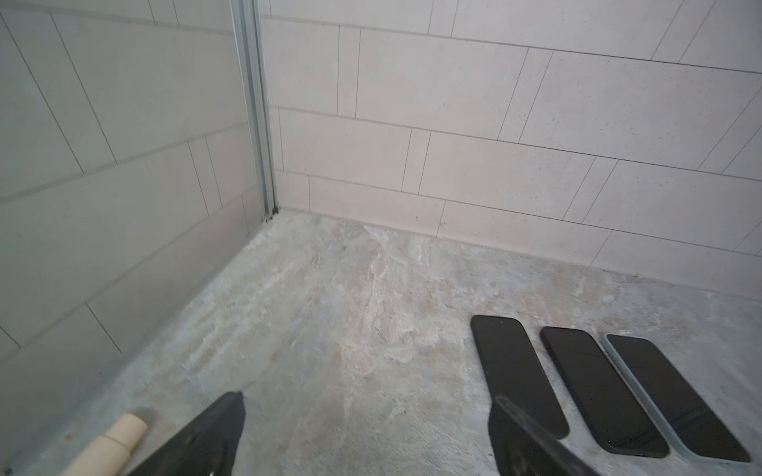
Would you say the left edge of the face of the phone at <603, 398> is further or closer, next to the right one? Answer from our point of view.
closer
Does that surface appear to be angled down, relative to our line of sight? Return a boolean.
false
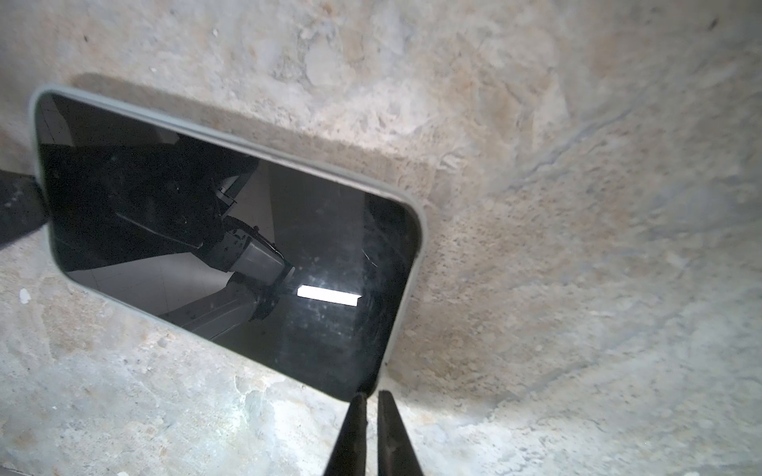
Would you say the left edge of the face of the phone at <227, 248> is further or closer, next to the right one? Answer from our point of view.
further
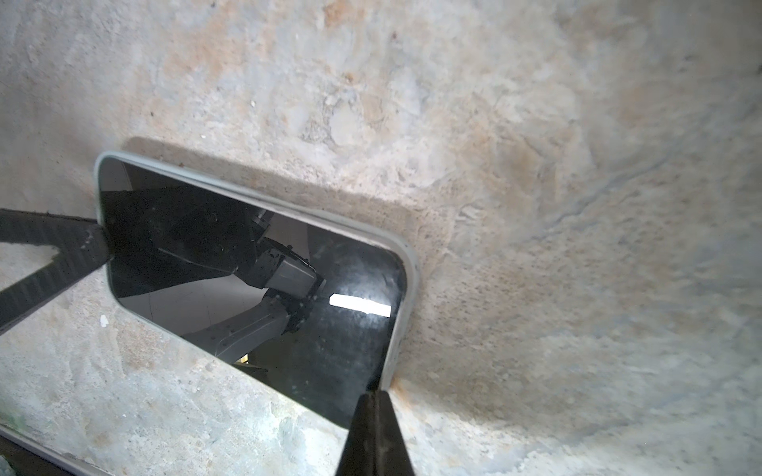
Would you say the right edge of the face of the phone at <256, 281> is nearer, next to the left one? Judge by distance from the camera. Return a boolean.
true
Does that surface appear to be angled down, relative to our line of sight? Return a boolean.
true
